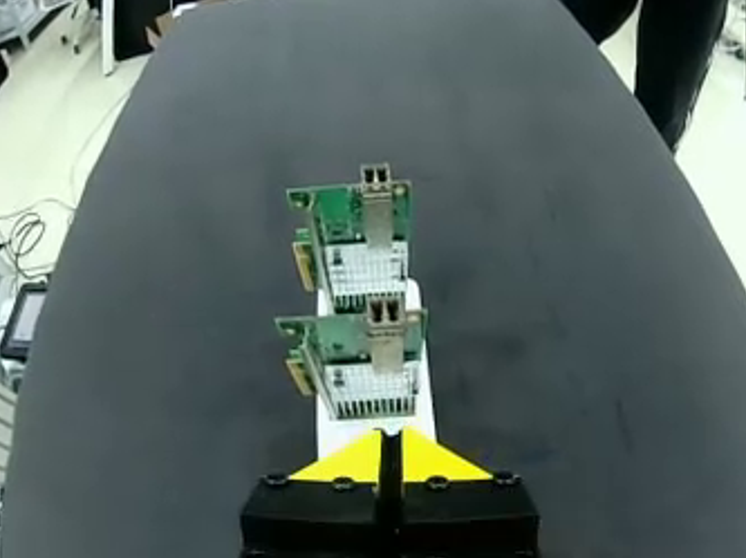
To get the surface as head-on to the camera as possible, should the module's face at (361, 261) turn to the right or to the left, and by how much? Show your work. Normal (right, down, forward): x=-0.01, y=0.81, z=-0.59
Result: turn it 3 degrees right
